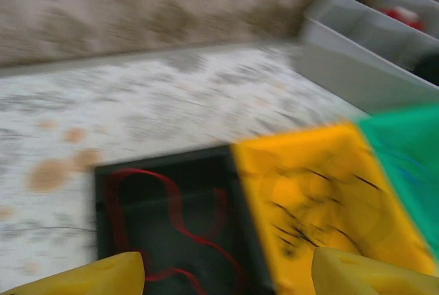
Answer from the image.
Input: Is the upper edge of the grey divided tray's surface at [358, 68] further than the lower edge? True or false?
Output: False.
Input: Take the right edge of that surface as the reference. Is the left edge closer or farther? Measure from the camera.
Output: Farther.
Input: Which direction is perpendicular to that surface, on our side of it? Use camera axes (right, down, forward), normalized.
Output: (-0.63, 0.68, -0.38)
